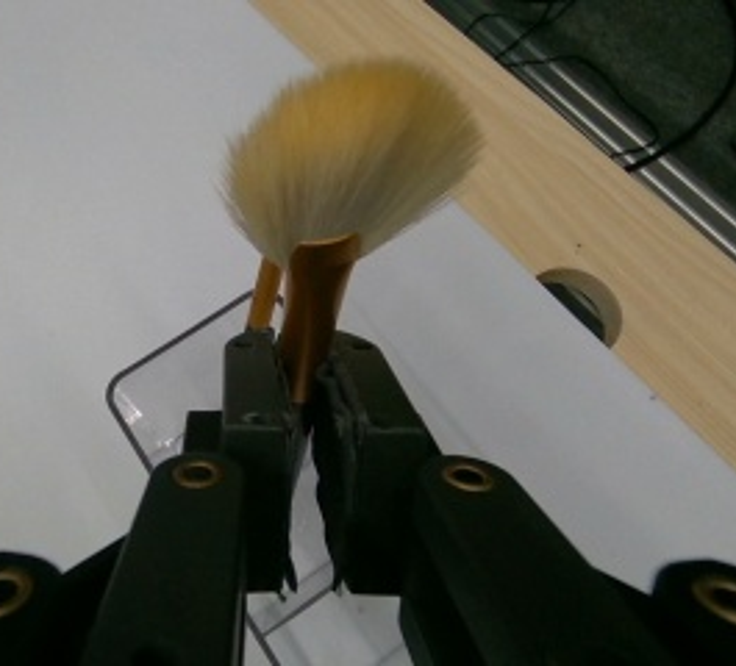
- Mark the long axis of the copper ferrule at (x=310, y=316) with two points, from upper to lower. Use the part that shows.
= (x=326, y=228) and (x=294, y=402)
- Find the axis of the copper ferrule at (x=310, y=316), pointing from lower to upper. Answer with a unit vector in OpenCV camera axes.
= [0.20, -0.76, -0.61]
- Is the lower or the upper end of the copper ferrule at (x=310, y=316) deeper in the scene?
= Lower
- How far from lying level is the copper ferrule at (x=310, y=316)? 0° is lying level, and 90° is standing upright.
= 59 degrees
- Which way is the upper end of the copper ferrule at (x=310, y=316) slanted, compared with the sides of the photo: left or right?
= Right
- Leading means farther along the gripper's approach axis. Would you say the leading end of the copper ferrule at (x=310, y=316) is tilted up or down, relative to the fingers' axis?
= Down
